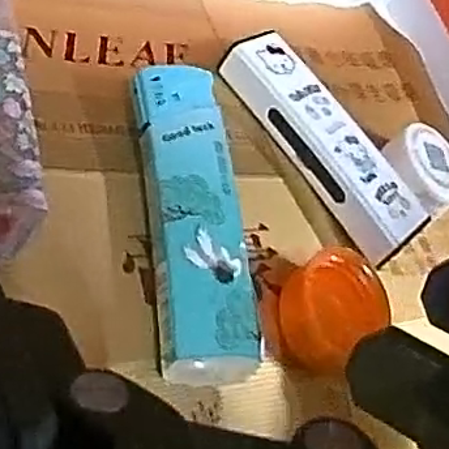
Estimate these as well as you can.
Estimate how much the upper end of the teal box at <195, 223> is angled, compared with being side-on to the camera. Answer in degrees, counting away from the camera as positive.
30
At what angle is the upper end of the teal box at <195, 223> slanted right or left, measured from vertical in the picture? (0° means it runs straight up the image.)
left by 7 degrees
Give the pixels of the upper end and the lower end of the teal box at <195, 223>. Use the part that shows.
<170, 62> and <209, 385>
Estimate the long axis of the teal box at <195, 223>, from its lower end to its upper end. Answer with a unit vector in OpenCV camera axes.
(-0.15, -0.87, 0.47)
